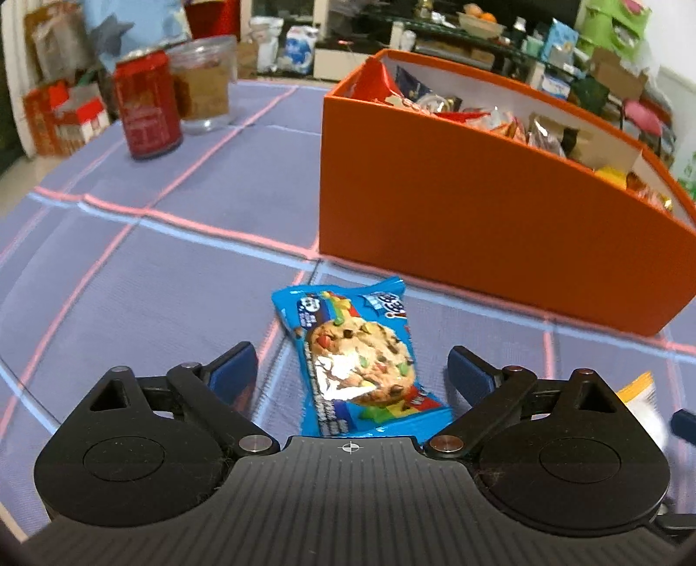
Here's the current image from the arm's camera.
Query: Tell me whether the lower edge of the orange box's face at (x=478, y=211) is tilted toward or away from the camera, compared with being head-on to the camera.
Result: away
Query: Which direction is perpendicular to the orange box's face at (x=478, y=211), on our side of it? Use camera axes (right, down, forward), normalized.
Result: x=-0.26, y=0.75, z=-0.61
